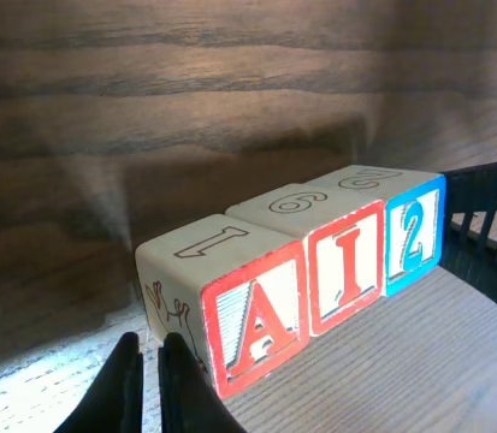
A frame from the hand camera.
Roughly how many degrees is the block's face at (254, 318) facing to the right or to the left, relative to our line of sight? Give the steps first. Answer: Normal (right, down, forward): (0.66, 0.18, -0.73)
Result: right by 46°
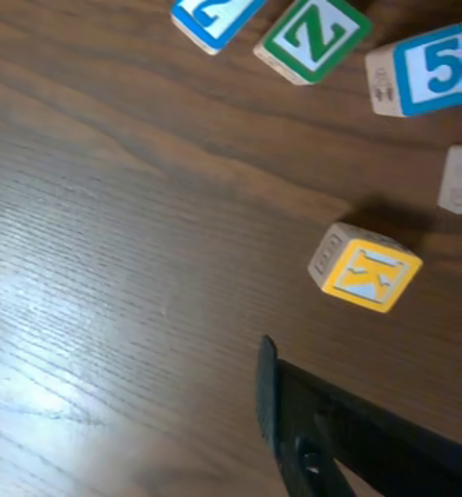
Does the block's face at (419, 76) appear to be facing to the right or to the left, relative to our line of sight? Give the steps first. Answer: Normal (right, down, forward): (0.10, 0.30, -0.95)
Result: right
